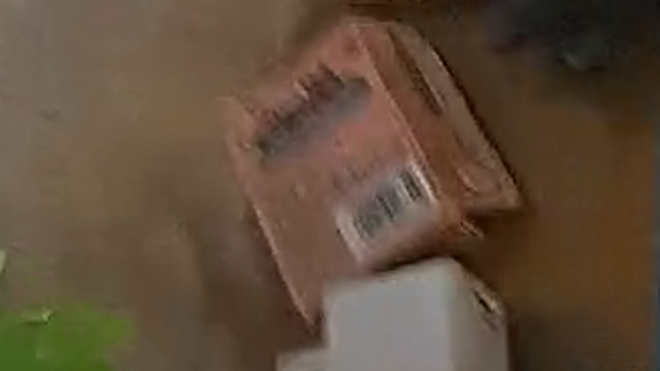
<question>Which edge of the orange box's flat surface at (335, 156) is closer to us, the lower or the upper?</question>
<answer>the lower edge</answer>
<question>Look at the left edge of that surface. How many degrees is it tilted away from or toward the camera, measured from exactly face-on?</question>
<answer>away from the camera by 33°</answer>
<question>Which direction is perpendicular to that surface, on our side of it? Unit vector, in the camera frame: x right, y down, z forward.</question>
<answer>[-0.50, -0.37, -0.78]</answer>
